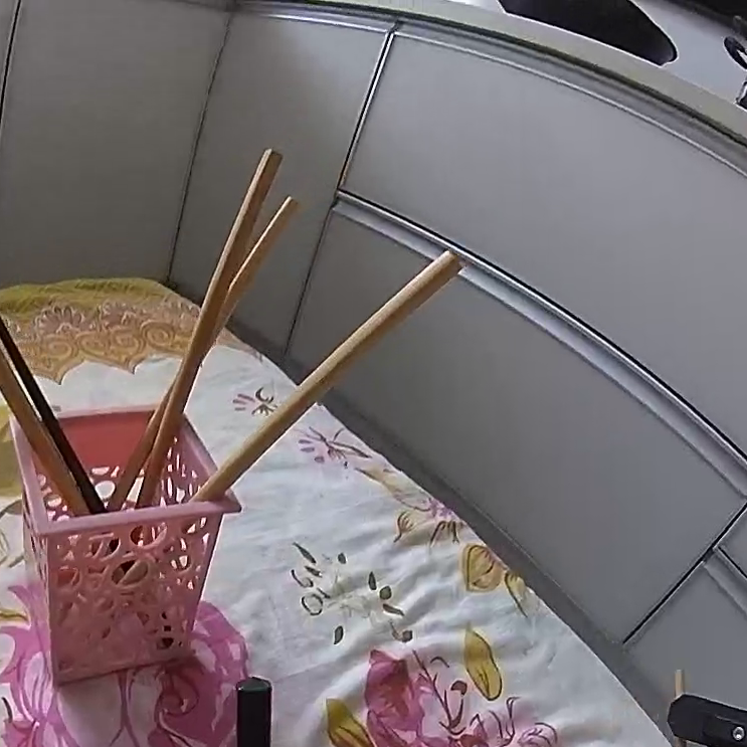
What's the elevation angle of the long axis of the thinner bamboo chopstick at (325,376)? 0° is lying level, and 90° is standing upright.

60°

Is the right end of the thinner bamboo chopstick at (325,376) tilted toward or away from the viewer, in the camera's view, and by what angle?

8° toward

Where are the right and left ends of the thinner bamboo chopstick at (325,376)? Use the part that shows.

(456,255) and (199,505)

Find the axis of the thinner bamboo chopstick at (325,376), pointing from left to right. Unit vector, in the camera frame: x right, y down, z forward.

[0.72, -0.69, -0.08]

